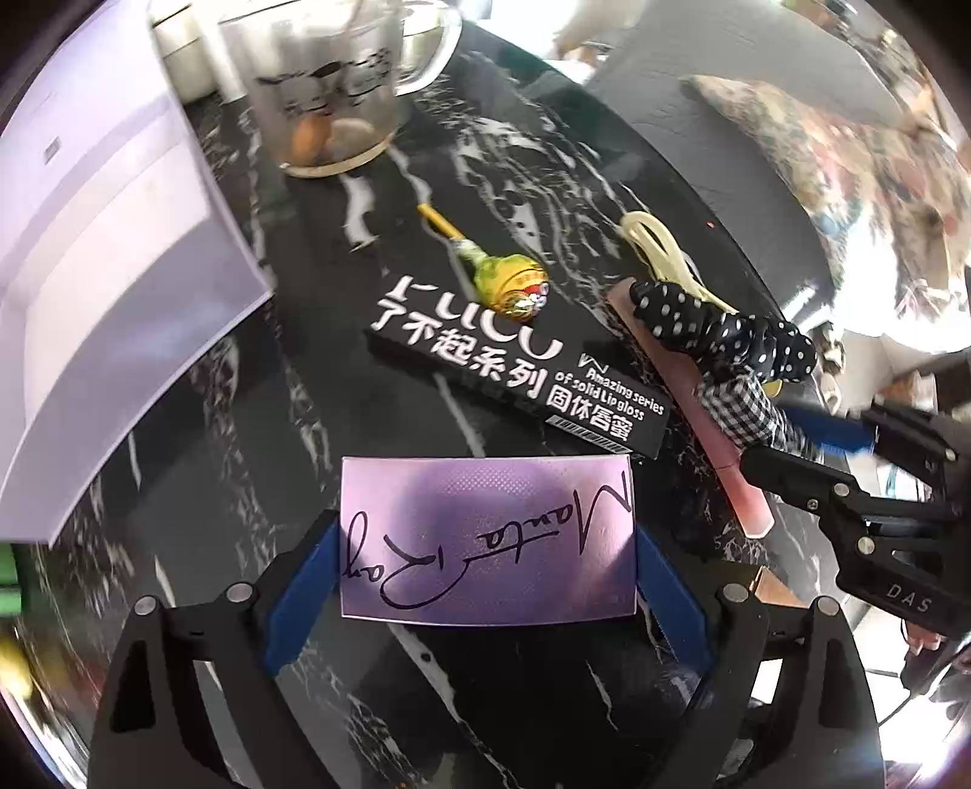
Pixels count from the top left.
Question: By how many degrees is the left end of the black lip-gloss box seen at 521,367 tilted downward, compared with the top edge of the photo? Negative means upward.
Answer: -26

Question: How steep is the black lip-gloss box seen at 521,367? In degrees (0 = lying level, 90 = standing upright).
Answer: 0 deg.

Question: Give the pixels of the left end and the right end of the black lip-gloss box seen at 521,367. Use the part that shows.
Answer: 375,300 and 663,441

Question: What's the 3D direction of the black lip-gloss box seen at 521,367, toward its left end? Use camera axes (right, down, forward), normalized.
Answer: x=-0.90, y=-0.44, z=0.02

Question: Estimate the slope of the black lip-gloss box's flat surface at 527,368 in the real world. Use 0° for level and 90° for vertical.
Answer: 1 deg.

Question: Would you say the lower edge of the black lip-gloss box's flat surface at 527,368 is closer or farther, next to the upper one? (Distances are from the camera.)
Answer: Closer.

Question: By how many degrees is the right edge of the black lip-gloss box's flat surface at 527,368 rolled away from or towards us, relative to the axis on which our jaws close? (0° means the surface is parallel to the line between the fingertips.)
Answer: 5 deg away.

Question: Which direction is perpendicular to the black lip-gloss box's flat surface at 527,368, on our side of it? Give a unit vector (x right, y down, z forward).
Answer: x=0.10, y=-0.27, z=-0.96

